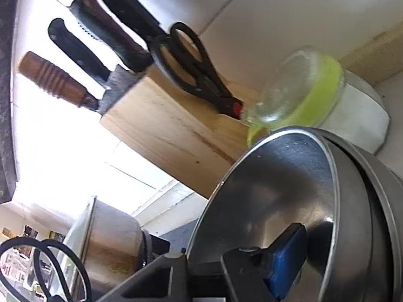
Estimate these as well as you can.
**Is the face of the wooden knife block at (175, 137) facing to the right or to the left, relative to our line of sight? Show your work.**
Normal (right, down, forward): (-0.23, 0.80, -0.56)
Result: left

